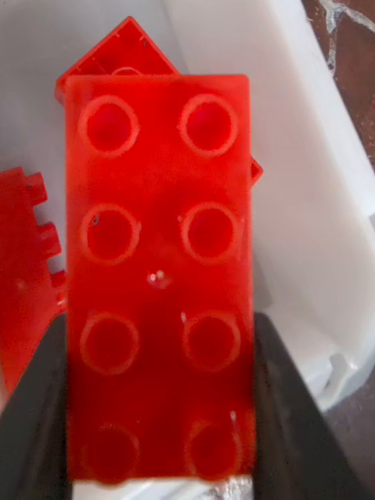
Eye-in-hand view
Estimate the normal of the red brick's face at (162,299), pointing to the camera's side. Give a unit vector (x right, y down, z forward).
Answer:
(0.11, 0.22, -0.97)
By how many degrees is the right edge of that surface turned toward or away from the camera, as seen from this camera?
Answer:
4 deg away from the camera.
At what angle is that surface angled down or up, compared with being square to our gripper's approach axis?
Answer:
33 deg up.
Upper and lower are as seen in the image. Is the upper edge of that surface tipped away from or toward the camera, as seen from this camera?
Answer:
Toward the camera.
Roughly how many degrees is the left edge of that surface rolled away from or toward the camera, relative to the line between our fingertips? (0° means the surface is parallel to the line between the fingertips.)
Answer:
3 deg toward the camera.
